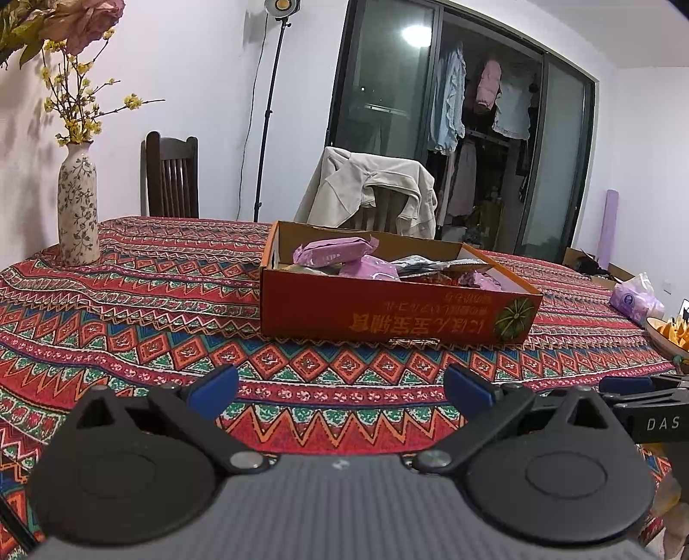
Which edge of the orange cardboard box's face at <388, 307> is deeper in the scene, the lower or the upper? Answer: Lower.
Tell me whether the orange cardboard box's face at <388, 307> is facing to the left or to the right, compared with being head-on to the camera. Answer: Right.
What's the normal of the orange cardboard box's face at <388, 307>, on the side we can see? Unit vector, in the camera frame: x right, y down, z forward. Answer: x=0.14, y=0.41, z=-0.90
